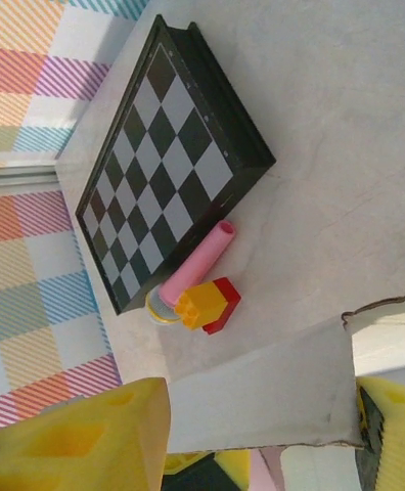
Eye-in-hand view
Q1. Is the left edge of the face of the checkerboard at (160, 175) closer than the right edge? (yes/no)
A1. No.

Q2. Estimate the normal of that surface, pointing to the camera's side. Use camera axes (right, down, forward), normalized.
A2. x=-0.79, y=0.19, z=-0.58

